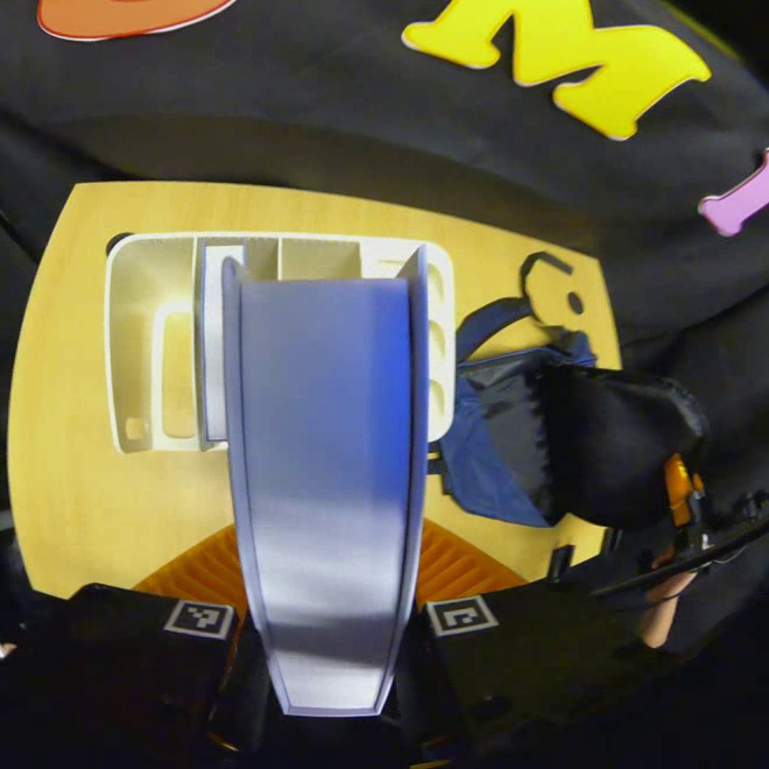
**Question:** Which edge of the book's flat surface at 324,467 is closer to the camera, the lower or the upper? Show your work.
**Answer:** Normal (right, down, forward): [0.19, 0.07, -0.98]
Result: Upper

